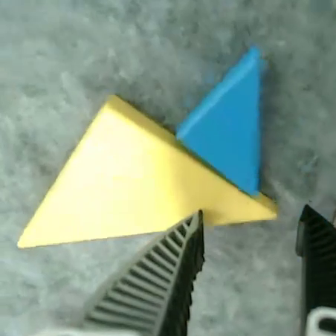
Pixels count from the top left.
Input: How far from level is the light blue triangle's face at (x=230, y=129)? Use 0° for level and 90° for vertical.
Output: 2°
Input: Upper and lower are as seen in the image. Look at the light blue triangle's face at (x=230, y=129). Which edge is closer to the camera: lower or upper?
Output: Upper
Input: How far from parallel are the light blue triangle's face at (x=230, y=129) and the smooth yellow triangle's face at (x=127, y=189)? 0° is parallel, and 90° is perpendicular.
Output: 2°
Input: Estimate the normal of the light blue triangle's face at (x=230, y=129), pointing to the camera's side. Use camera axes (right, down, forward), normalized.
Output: x=-0.11, y=0.55, z=-0.83
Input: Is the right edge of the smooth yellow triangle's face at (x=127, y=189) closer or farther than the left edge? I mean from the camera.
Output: Closer
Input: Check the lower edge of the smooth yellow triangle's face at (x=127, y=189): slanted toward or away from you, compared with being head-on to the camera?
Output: Away
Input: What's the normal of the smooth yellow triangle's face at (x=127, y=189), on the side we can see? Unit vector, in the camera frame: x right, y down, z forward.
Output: x=-0.12, y=0.52, z=-0.85
